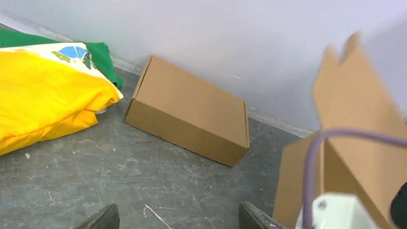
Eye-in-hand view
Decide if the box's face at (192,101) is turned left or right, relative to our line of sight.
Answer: right
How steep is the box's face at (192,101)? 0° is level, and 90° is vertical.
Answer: 1°
